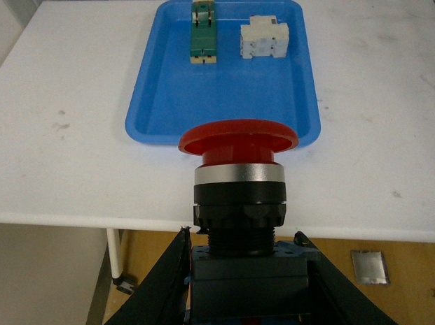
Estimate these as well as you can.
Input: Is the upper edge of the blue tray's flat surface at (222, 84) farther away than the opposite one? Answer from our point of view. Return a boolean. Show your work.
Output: Normal (right, down, forward): x=-0.02, y=-0.50, z=-0.87
Result: true
